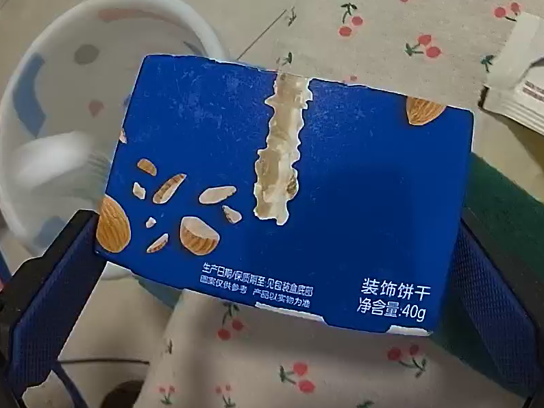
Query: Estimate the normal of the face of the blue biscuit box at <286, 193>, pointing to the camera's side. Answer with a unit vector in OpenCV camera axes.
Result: x=-0.12, y=-0.08, z=-0.99
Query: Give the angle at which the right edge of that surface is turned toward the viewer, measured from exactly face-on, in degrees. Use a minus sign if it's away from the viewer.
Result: 5
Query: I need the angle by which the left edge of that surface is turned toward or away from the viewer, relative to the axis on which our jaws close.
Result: 7 degrees away
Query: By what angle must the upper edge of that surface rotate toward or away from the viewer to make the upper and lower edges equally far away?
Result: turn it 6 degrees toward the viewer
